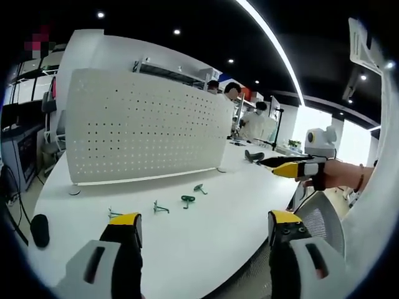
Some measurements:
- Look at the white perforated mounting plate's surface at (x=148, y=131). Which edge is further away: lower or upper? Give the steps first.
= Normal (right, down, forward): (0.62, 0.31, -0.72)
Result: lower
